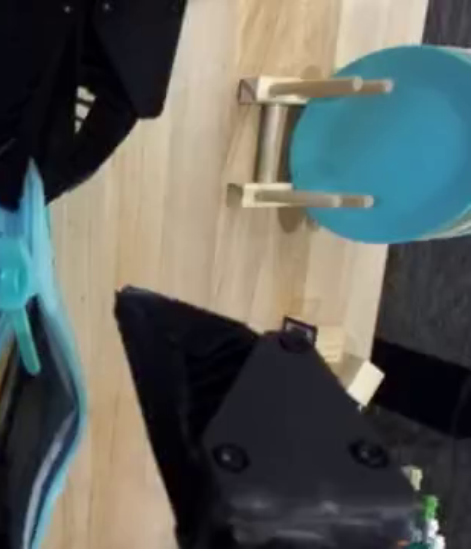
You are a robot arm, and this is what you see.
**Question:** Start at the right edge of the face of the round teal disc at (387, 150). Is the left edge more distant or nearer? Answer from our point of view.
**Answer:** more distant

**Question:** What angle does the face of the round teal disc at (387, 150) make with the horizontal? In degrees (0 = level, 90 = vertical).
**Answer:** 81 deg

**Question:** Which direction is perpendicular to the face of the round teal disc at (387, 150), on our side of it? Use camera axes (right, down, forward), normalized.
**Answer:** x=-0.60, y=0.06, z=-0.80

